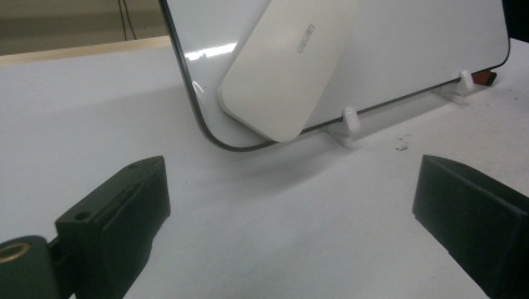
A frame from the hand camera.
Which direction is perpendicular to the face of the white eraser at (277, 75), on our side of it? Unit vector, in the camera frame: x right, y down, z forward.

(0.28, 0.06, -0.96)

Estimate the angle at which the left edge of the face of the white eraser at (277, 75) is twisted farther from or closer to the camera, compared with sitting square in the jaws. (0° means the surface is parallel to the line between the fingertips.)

Closer to the camera by 16°.

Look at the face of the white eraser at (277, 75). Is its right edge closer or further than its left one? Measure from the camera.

Further.

